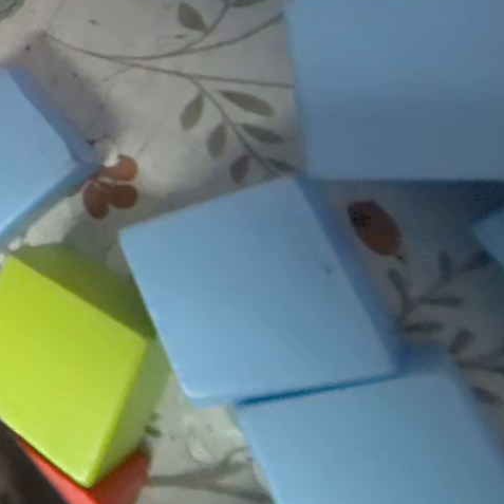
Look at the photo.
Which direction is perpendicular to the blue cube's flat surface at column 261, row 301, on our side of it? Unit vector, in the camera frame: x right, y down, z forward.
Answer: x=-0.17, y=0.06, z=-0.98
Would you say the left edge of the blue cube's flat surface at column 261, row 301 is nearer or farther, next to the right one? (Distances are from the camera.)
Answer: farther
